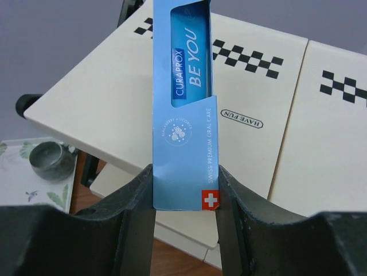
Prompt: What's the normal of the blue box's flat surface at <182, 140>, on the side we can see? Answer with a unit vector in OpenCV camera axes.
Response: [-0.06, -0.12, -0.99]

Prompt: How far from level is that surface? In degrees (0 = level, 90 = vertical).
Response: 26°

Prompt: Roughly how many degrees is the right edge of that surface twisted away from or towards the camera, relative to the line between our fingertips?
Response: towards the camera by 2°

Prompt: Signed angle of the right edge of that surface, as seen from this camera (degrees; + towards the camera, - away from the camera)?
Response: 4

